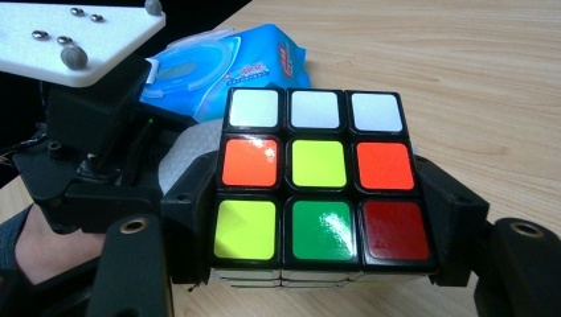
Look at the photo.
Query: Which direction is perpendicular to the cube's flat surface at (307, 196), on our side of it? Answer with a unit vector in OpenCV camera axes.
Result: [0.01, -0.49, -0.87]
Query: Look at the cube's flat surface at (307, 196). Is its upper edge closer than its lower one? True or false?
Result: False.
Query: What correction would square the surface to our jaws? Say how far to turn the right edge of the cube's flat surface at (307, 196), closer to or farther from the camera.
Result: 0 deg.
